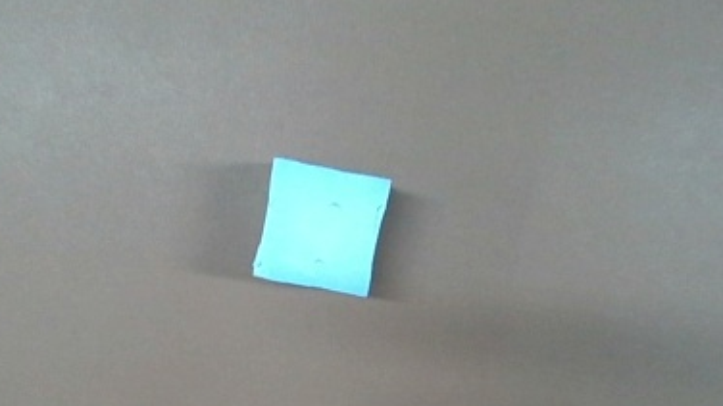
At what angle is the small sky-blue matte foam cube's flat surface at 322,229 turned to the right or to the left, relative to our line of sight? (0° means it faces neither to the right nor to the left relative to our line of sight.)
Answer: 2 degrees right
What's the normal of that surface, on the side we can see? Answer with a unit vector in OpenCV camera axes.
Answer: [0.09, -0.01, -1.00]
